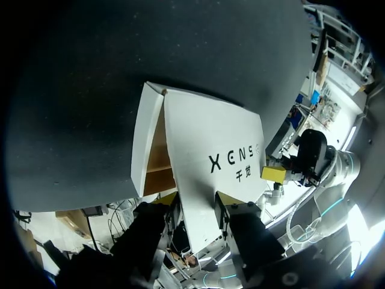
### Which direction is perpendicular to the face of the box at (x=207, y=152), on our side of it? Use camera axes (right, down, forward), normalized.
x=0.67, y=-0.04, z=-0.74

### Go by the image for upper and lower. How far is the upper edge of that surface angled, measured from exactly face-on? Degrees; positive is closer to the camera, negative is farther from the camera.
0

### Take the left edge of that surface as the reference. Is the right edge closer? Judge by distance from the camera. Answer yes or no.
no

